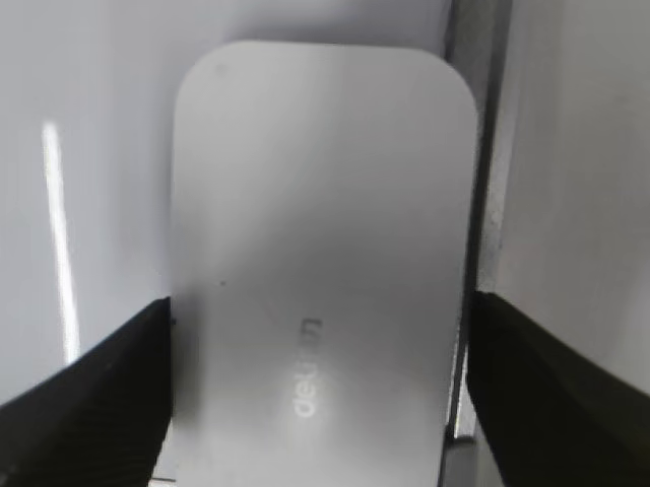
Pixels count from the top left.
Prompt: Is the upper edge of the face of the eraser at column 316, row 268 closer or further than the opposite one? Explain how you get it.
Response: Normal (right, down, forward): [-0.06, 0.17, -0.98]
Result: Closer.

